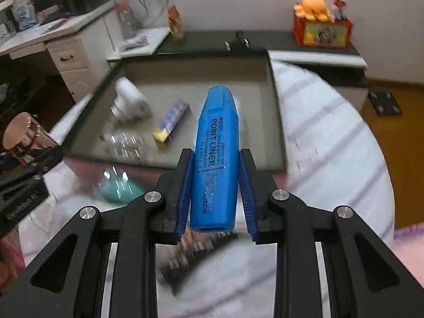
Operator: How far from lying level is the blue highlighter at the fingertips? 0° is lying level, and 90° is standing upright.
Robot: 4°
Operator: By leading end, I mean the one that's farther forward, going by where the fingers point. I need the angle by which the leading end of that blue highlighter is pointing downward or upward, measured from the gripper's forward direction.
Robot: 31° upward
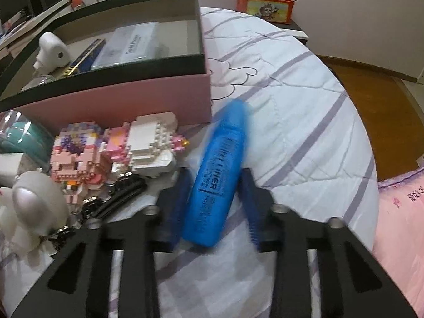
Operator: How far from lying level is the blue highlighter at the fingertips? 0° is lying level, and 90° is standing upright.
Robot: 4°
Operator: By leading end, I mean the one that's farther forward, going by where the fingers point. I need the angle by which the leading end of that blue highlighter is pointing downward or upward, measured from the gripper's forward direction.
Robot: 42° upward
